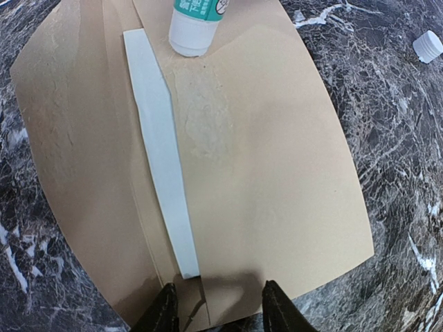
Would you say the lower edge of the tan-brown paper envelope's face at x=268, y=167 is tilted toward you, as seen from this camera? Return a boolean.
true
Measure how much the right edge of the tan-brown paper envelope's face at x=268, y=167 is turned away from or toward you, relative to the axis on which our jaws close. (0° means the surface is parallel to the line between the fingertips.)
8 deg away from me
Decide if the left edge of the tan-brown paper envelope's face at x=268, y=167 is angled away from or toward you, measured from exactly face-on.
toward me
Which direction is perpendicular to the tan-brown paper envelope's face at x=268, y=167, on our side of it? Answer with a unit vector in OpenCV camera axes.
(0.14, -0.17, -0.98)
